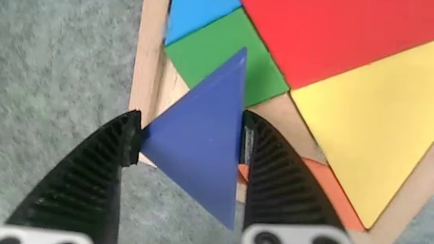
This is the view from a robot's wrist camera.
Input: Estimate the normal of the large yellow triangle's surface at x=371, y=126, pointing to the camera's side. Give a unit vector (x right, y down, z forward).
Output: x=-0.20, y=0.58, z=-0.79
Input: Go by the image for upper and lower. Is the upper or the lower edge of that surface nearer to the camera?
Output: The upper edge
